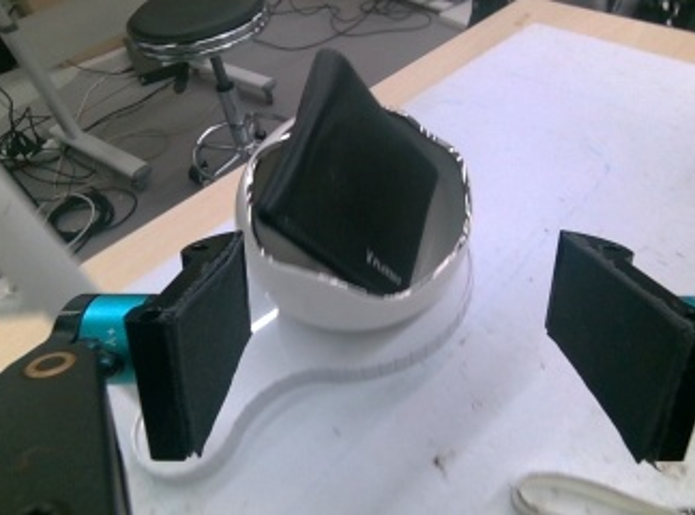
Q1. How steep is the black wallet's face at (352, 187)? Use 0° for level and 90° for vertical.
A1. 63 degrees

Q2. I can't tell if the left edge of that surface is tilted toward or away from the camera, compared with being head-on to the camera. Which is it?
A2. Toward the camera

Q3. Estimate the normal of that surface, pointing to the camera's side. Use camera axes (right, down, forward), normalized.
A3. x=0.73, y=-0.03, z=-0.68

